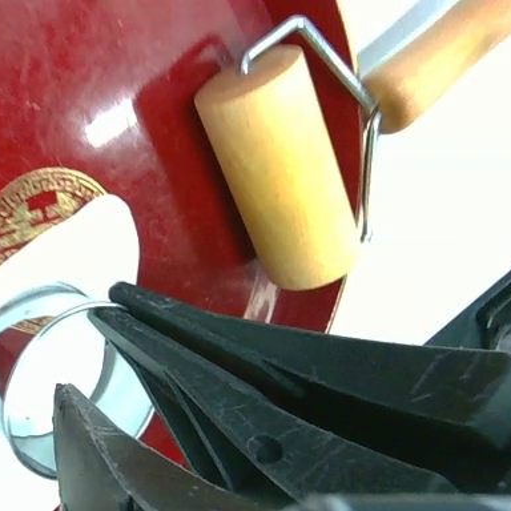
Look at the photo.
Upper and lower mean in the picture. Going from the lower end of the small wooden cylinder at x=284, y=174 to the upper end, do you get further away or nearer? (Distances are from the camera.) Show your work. Ends: upper x=247, y=60; lower x=319, y=286
Axis, lower to upper (right, down, forward): (-0.29, -0.82, -0.50)
Result: nearer
